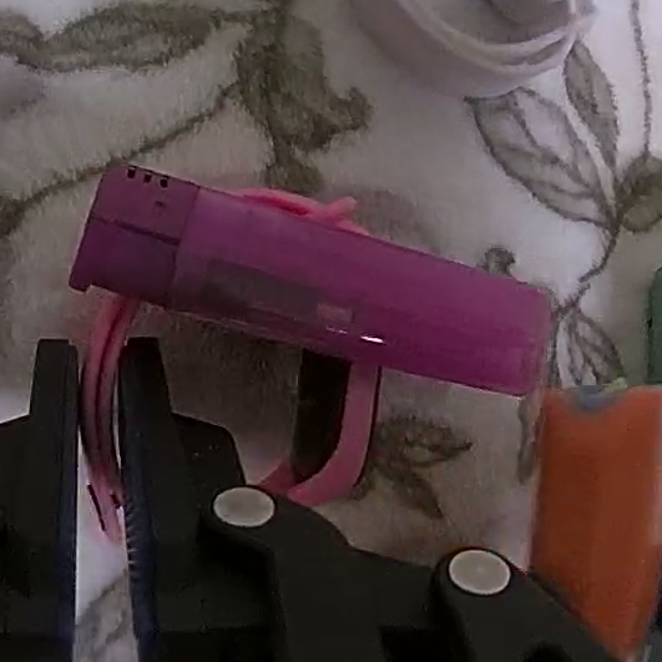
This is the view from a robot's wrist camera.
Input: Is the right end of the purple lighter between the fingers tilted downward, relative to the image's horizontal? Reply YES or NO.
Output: YES
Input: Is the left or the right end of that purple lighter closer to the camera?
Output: Left
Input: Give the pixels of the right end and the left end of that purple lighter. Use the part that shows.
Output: [547, 352] and [85, 222]
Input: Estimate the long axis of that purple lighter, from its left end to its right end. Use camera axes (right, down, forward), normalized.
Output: x=0.90, y=0.25, z=0.36
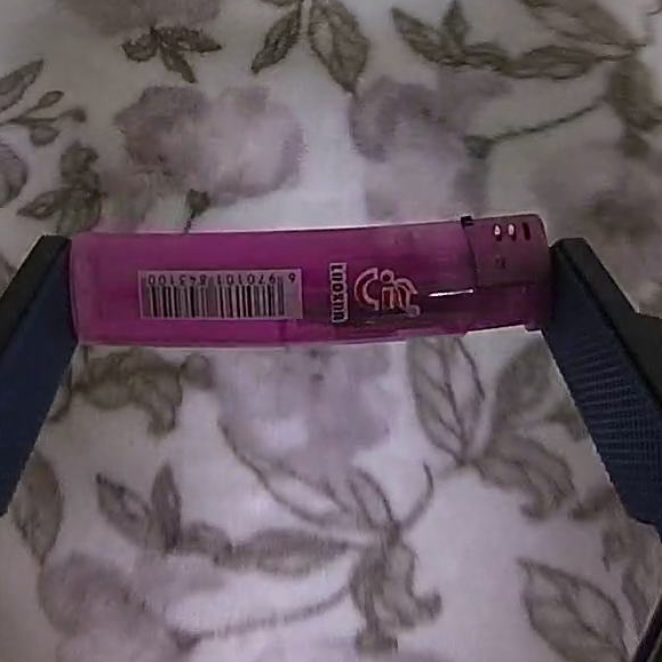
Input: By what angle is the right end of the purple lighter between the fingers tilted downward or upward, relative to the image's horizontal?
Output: Up by 3°
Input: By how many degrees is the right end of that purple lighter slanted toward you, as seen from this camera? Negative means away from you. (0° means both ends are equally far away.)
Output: -1
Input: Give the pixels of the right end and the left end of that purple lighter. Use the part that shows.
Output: [550, 267] and [70, 293]
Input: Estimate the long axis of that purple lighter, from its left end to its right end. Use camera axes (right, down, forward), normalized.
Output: x=1.00, y=-0.06, z=0.05
